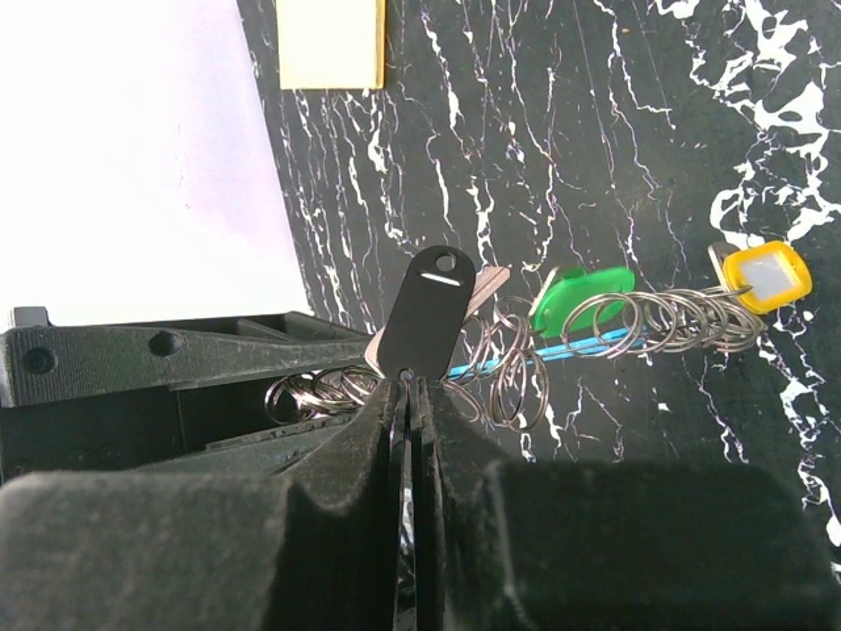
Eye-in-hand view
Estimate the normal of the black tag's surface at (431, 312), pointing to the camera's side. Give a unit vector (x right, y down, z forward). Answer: x=0.02, y=-0.17, z=-0.98
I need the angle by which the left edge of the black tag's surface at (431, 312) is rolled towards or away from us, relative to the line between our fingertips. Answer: 1 deg away
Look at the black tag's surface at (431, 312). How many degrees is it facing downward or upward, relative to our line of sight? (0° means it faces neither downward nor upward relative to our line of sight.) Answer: 10 deg up
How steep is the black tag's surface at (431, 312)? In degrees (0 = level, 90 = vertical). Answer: 59 deg
